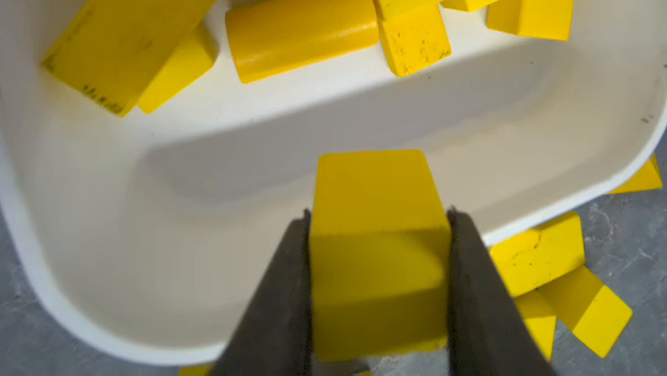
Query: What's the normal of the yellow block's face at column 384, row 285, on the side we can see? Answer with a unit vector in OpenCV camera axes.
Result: (-0.01, 0.37, -0.93)
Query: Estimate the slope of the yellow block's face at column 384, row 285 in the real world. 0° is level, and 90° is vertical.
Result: 12°
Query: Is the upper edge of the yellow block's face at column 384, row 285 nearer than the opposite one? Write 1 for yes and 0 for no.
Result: 1
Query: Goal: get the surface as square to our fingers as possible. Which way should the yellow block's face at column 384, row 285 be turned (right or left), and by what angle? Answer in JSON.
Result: {"turn": "left", "degrees": 5}
